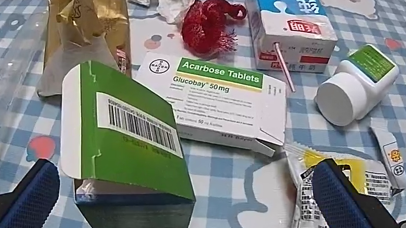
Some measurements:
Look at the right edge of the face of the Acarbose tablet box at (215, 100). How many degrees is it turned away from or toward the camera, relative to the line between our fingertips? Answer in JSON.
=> {"direction": "away", "degrees": 1}
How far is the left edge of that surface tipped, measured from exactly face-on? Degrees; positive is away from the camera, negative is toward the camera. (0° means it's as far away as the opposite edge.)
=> -7
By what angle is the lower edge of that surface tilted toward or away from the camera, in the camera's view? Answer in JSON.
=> {"direction": "toward", "degrees": 39}
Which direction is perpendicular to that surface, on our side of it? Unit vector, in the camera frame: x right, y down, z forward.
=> [0.06, -0.59, -0.80]
